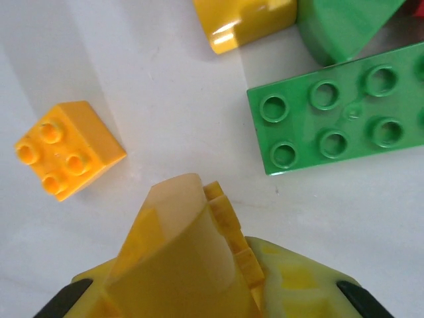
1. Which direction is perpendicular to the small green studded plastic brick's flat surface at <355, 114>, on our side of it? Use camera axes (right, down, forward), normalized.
[-0.18, 0.27, -0.94]
